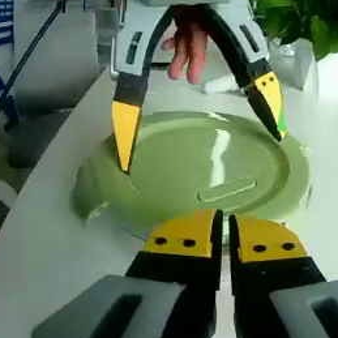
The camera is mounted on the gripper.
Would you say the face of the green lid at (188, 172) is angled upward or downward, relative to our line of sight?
Up.
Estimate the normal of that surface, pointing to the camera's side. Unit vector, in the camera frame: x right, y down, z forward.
[-0.01, -0.82, -0.57]
